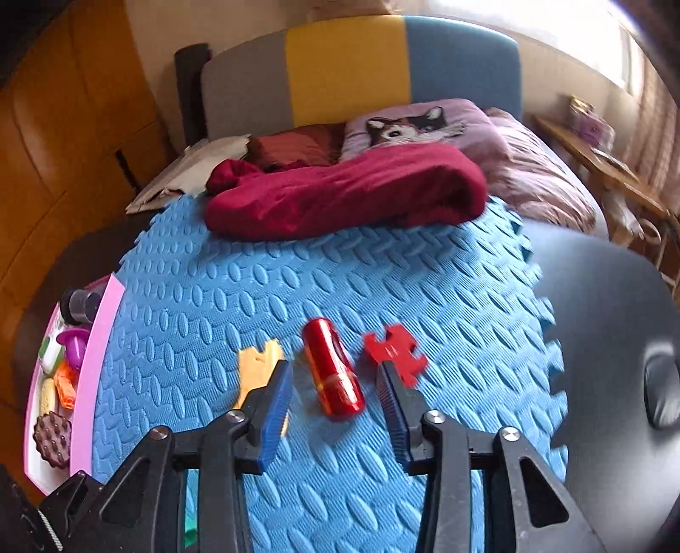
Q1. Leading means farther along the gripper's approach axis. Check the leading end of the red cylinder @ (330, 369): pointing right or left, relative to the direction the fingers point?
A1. Left.

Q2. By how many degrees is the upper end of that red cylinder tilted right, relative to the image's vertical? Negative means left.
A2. -17

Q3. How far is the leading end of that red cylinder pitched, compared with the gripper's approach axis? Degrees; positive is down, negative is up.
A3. -38

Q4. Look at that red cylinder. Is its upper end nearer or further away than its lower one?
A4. Further away.

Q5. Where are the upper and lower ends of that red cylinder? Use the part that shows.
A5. (315, 318) and (346, 420)

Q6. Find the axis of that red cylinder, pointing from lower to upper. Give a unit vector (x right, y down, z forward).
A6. (-0.29, -0.72, 0.63)

